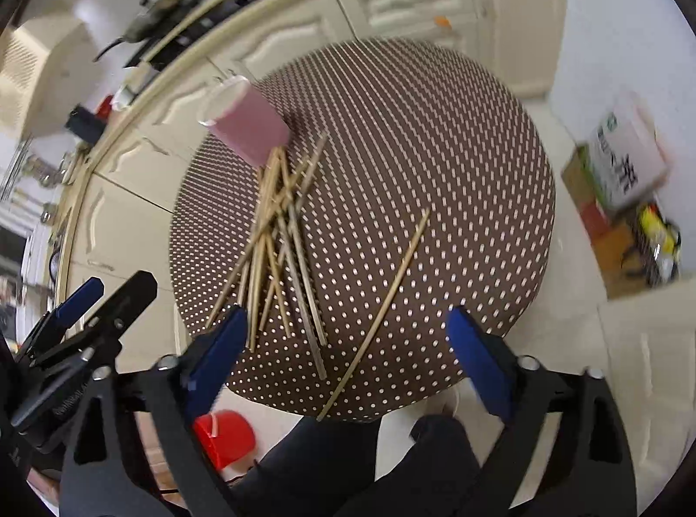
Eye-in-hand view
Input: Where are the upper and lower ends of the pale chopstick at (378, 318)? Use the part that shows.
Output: (429, 209) and (320, 421)
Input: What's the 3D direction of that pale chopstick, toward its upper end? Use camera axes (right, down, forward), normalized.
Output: [0.45, -0.89, 0.09]
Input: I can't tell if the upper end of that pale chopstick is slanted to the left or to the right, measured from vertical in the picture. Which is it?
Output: right
